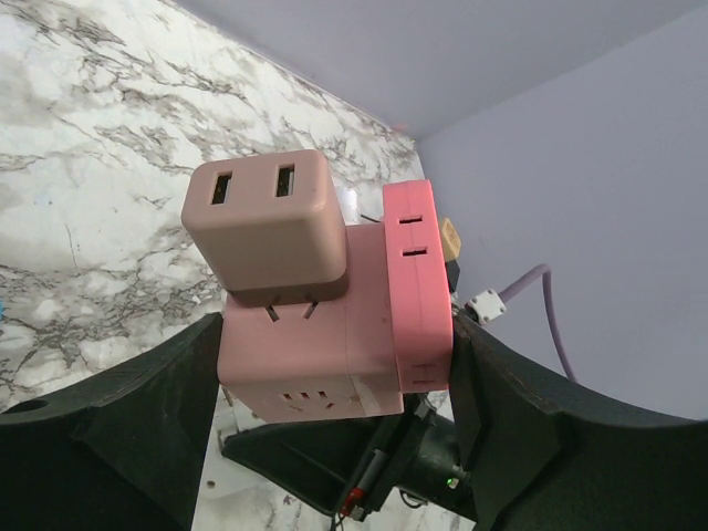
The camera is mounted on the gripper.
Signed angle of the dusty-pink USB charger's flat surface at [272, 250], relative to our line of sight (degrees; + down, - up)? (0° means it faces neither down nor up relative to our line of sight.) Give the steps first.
Normal (right, down, forward): x=0.00, y=0.78, z=-0.63
Result: 50

